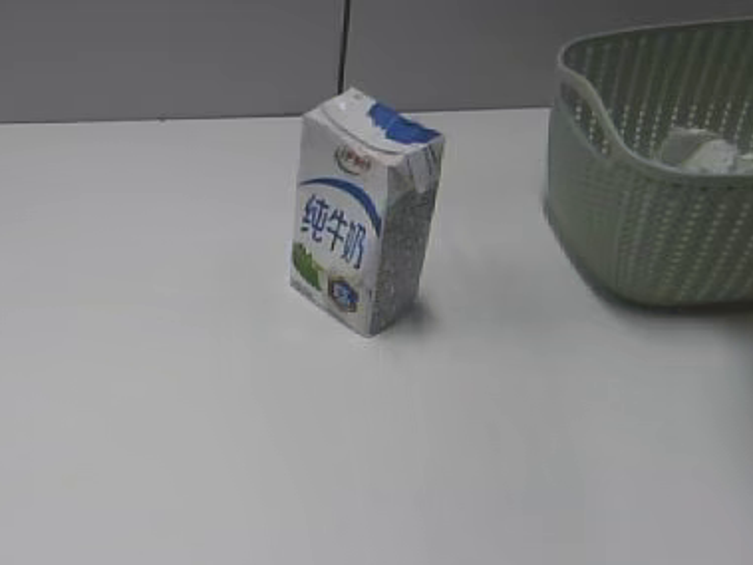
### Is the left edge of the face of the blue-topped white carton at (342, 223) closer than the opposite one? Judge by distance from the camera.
No.

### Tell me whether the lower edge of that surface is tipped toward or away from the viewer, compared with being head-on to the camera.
Away.

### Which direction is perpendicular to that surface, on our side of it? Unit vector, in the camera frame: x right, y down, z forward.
[-0.68, 0.33, -0.66]

